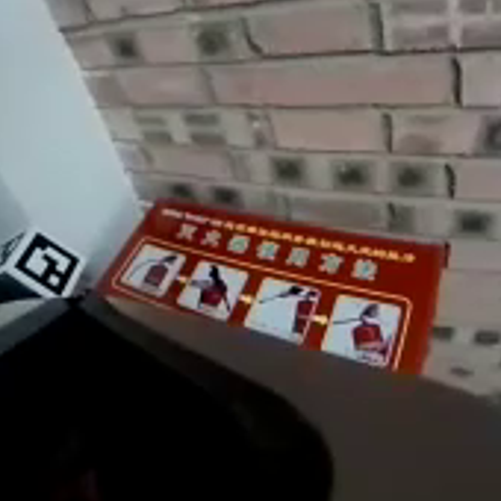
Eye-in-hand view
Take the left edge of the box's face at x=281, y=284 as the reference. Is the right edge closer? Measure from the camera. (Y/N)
Y

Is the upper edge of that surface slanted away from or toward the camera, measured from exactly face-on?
Away.

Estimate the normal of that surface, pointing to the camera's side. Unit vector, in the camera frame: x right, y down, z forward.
x=-0.19, y=-0.55, z=-0.81

